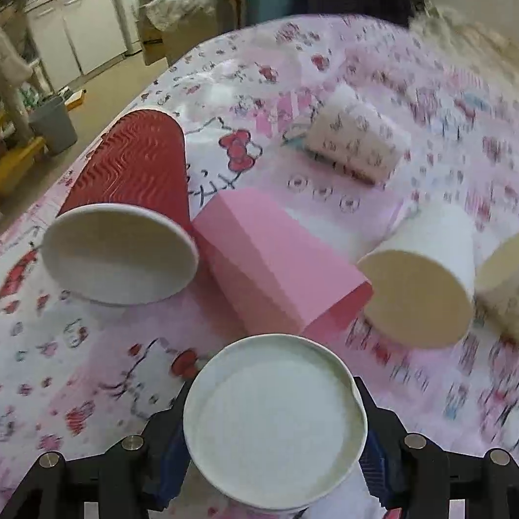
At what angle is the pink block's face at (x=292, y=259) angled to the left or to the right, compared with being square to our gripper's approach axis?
To the left by 4 deg
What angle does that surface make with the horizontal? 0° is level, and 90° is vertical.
12 deg
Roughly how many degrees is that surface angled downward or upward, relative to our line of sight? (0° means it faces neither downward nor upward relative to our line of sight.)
Upward by 40 deg
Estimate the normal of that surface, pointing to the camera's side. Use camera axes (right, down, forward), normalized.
x=-0.08, y=-0.64, z=-0.77
